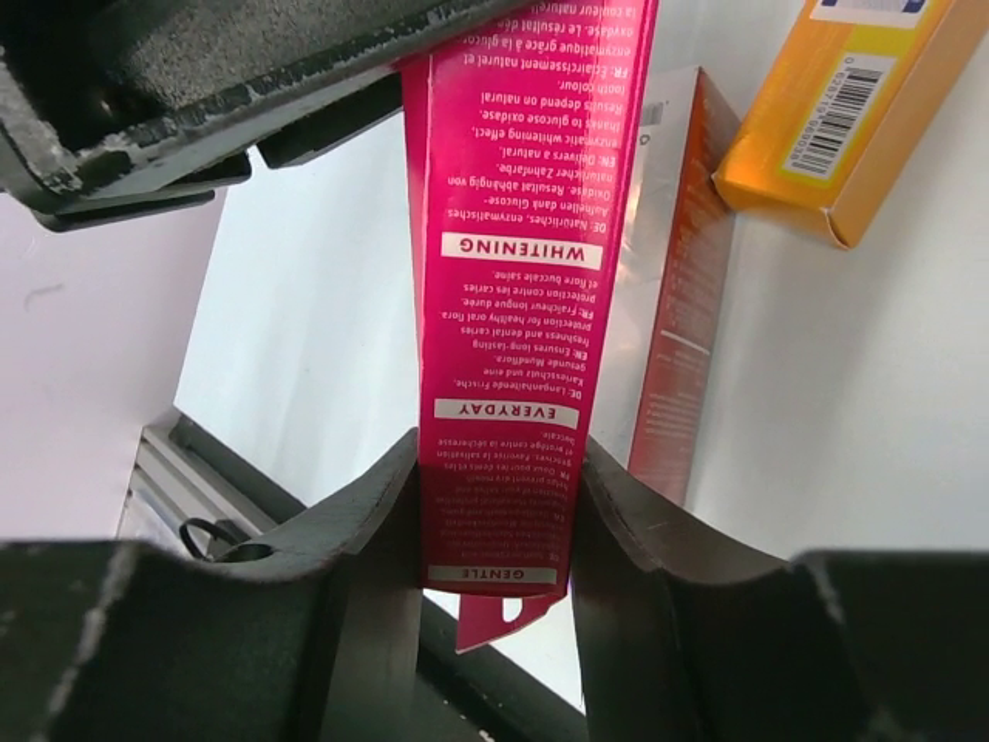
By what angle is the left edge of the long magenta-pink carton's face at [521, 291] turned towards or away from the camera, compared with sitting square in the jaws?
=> 0 degrees.
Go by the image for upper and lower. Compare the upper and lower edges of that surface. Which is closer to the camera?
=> Upper.
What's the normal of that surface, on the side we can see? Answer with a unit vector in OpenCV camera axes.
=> [-0.02, 0.37, -0.93]
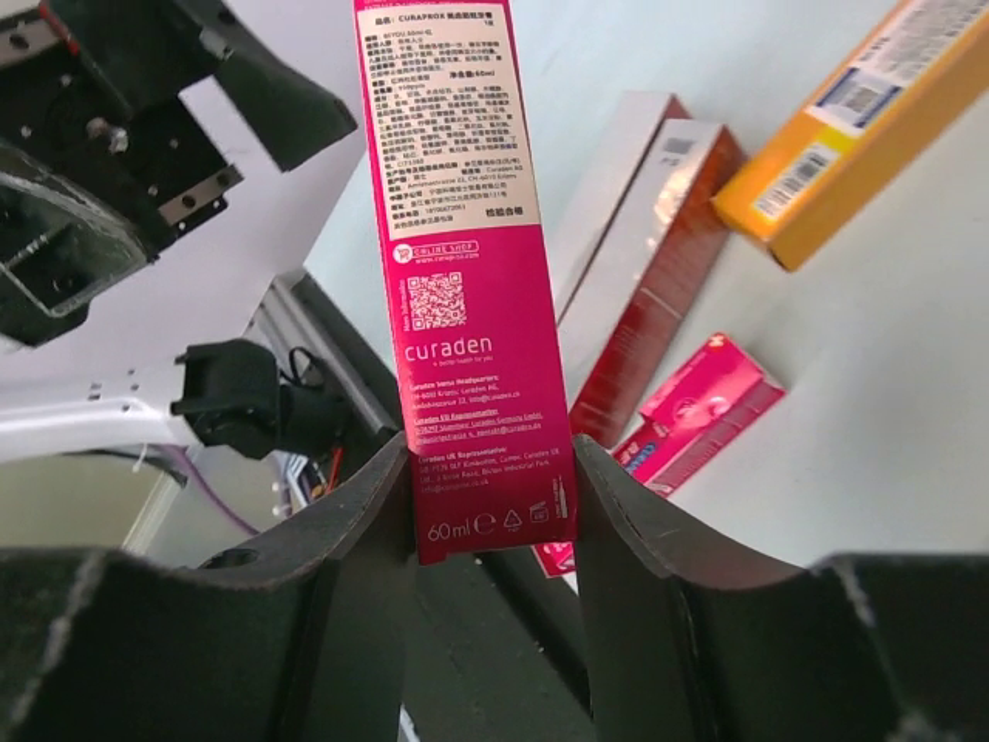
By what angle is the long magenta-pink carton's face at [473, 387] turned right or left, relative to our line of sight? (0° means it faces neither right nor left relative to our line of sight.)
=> 5 degrees right.
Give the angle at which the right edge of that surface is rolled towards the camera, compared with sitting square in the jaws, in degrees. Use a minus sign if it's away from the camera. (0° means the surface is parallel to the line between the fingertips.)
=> -8
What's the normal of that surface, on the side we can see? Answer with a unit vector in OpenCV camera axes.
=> [0.12, -0.07, -0.99]
